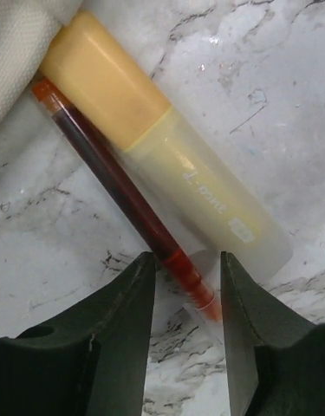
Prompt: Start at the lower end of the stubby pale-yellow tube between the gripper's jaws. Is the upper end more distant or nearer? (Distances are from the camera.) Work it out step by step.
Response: Ends: upper column 57, row 32; lower column 277, row 270
Axis, lower to upper (right, down, forward): (-0.67, -0.67, -0.32)
Result: nearer

